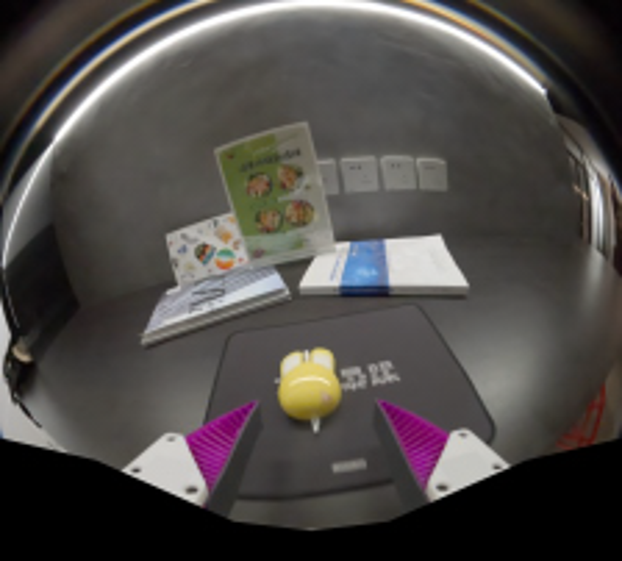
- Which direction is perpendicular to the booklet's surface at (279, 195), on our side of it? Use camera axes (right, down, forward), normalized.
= (-0.01, 0.43, -0.90)
